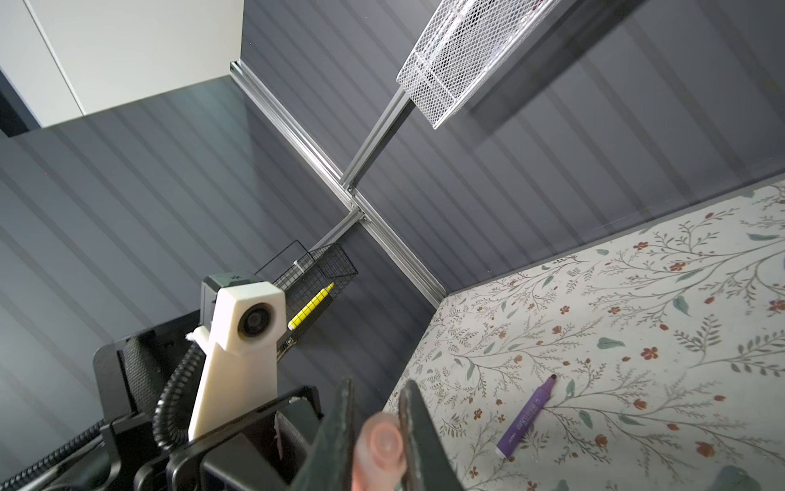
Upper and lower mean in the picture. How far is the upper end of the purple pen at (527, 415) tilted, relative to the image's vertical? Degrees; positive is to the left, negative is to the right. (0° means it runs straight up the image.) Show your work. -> Ends: upper (555, 375); lower (499, 456)
Result: -35
